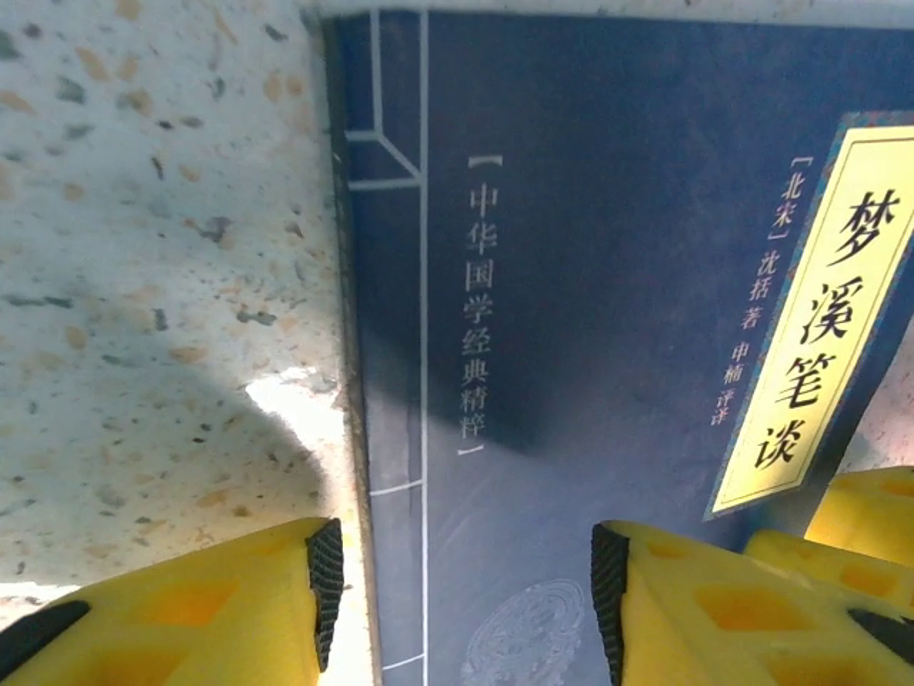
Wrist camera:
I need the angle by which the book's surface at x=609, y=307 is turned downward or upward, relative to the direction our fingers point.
Downward by 2 deg
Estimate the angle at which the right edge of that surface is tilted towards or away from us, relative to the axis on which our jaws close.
Away from us by 23 deg
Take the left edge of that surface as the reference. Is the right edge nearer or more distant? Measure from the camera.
More distant
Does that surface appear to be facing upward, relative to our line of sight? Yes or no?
No
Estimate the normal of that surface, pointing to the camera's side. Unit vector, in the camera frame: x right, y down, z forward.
[0.37, 0.45, -0.81]
